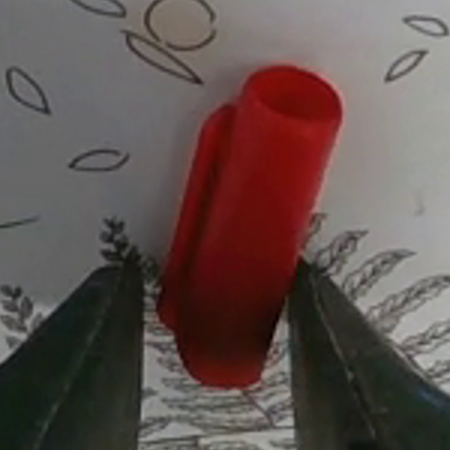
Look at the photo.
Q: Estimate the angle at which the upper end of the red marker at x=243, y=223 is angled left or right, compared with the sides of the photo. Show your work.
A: Ends: upper x=283, y=64; lower x=203, y=384
Result: right by 14°
